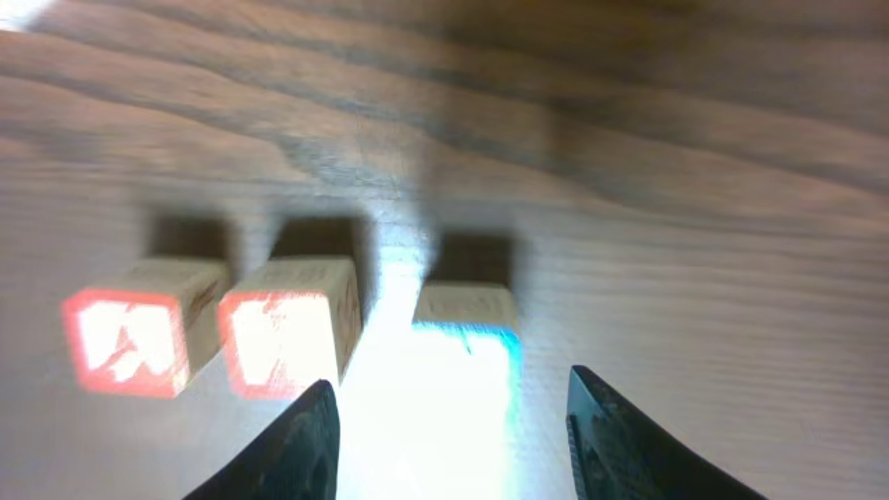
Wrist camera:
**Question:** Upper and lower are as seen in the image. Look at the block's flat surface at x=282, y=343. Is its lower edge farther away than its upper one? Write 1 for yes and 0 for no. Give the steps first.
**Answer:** Normal (right, down, forward): [-0.06, 0.29, -0.95]
Result: 1

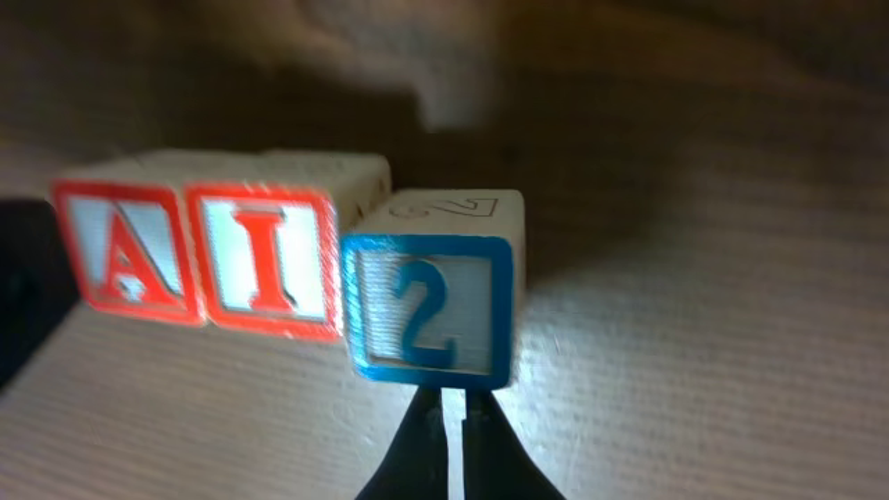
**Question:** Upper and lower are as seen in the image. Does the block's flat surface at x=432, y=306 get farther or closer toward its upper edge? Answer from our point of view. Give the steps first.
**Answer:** Normal (right, down, forward): [-0.19, 0.32, -0.93]
Result: closer

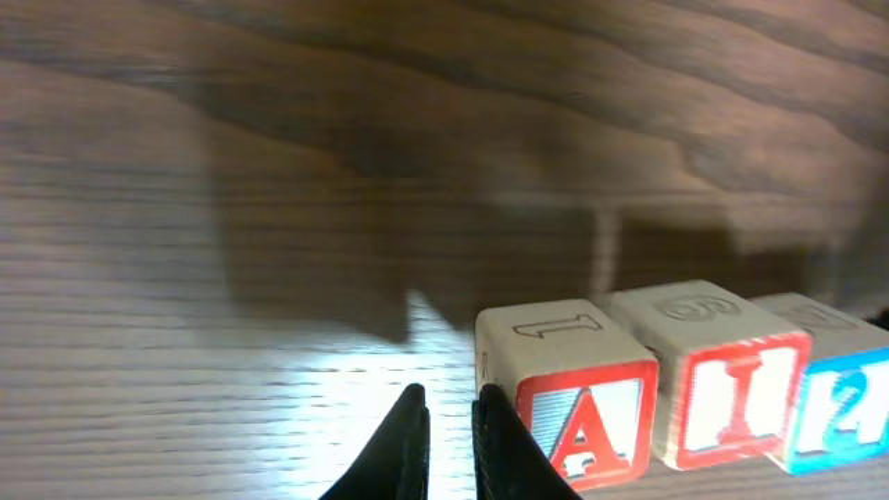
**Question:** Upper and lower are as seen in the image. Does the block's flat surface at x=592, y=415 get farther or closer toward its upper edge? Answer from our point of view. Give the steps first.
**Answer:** Normal (right, down, forward): [0.17, 0.24, -0.96]
Result: closer

